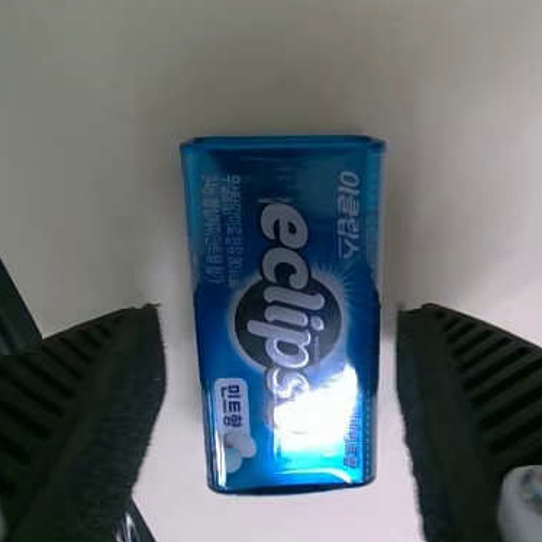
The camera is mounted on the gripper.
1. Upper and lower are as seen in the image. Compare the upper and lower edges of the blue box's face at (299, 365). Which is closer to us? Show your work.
Normal (right, down, forward): [-0.02, 0.27, -0.96]
Result: upper
